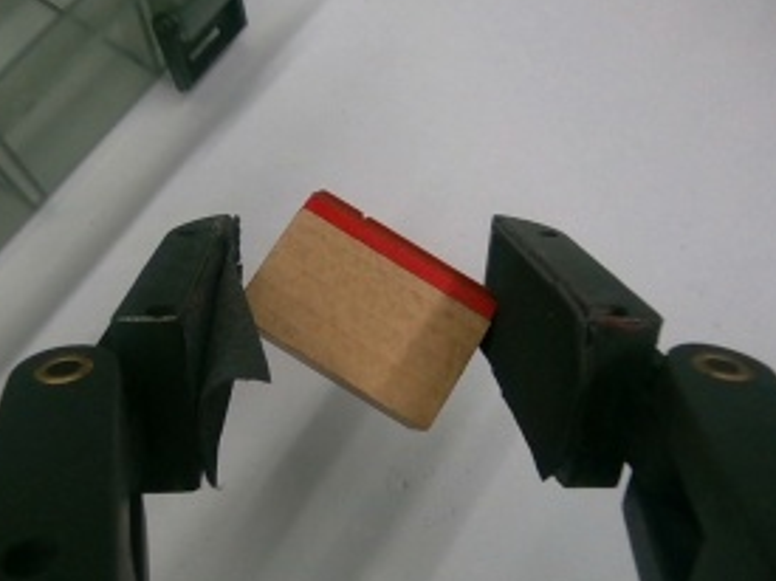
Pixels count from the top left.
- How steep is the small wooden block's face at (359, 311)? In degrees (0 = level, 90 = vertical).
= 9°.
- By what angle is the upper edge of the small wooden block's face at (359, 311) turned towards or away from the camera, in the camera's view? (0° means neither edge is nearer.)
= Away by 7°.
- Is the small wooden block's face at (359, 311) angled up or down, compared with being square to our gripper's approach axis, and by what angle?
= Up by 25°.
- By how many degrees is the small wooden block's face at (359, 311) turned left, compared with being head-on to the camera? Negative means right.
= -7
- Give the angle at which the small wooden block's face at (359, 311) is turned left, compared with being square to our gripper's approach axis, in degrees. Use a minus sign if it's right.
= -5
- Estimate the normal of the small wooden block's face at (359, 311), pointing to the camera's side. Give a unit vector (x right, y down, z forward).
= x=0.17, y=-0.15, z=-0.97
